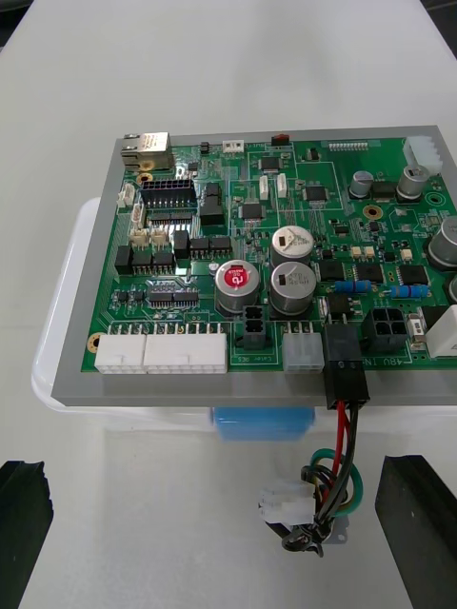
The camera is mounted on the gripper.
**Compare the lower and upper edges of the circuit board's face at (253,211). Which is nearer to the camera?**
the lower edge

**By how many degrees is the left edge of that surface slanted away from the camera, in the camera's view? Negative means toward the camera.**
1

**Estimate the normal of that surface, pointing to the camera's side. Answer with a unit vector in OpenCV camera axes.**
[-0.06, -0.51, -0.86]

